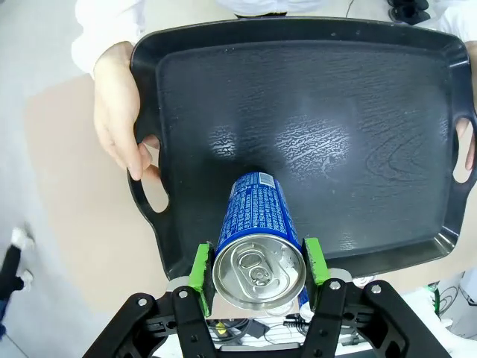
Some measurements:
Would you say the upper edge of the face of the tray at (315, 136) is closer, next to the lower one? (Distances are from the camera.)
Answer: yes
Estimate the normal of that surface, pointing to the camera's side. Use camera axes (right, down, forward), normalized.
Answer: [-0.06, 0.29, -0.95]
